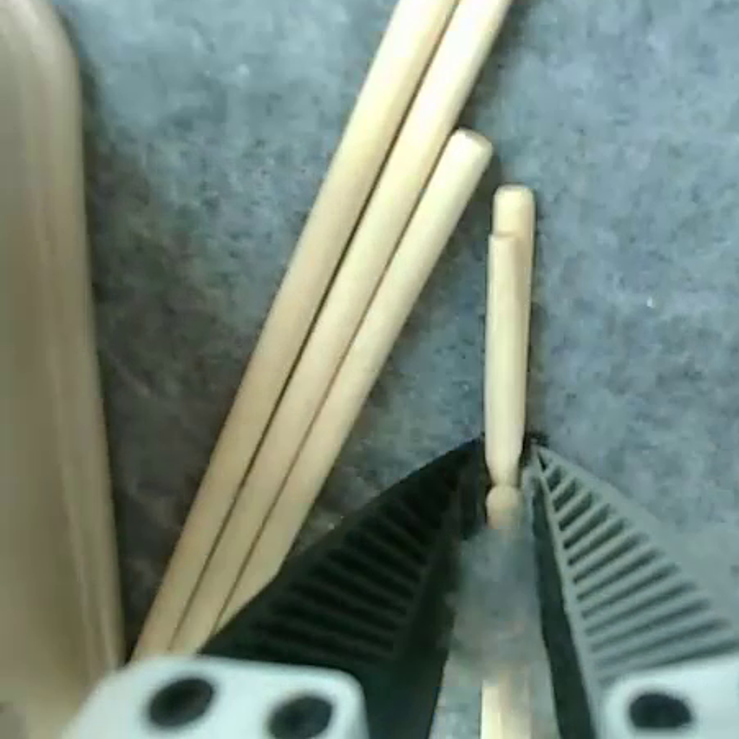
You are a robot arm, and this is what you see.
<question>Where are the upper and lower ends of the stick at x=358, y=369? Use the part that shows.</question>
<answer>x=481, y=137 and x=221, y=625</answer>
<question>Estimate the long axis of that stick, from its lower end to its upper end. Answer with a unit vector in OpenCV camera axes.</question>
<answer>x=0.40, y=-0.76, z=-0.51</answer>
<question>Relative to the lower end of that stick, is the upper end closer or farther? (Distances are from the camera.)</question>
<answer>closer</answer>
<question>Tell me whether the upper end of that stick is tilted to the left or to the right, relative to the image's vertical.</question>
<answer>to the right</answer>
